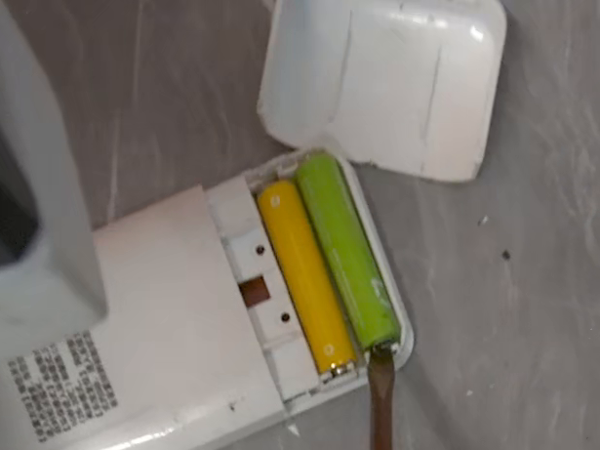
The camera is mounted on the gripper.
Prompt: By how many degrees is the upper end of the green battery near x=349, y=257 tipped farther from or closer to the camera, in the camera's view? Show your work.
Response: Ends: upper x=311, y=154; lower x=383, y=351
Axis, lower to upper (right, down, forward): (-0.34, -0.84, 0.42)
Result: farther from the camera by 22°

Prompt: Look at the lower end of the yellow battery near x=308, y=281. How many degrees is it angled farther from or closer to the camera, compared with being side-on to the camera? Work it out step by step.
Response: Ends: lower x=340, y=371; upper x=273, y=182
Axis, upper to lower (right, down, forward): (0.33, 0.84, -0.42)
Result: closer to the camera by 22°

